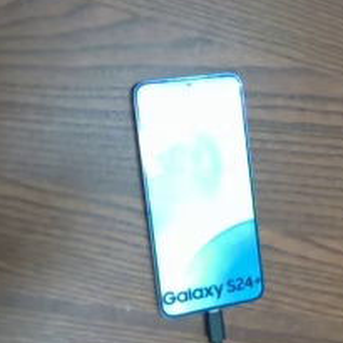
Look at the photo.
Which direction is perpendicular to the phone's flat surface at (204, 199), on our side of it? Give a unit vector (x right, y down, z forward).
[0.23, 0.06, -0.97]

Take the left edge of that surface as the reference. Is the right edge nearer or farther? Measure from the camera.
farther

